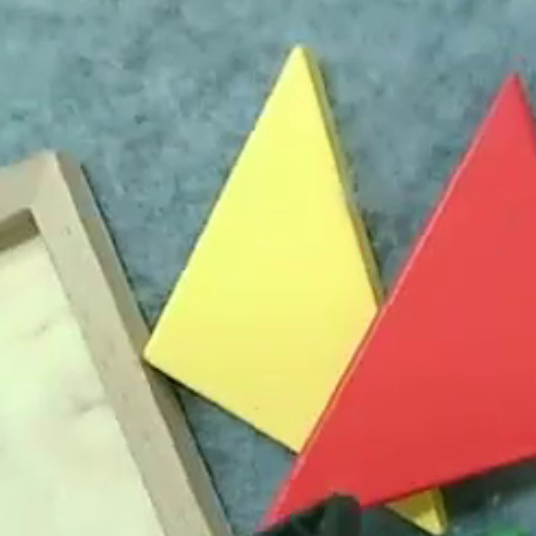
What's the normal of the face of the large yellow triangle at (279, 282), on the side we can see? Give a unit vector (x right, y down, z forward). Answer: x=-0.36, y=-0.03, z=-0.93
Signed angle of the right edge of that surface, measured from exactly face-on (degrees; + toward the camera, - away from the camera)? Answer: 20
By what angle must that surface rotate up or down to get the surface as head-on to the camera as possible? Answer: turn it down by 1°
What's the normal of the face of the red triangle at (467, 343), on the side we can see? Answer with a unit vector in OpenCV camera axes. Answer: x=-0.25, y=-0.10, z=-0.96
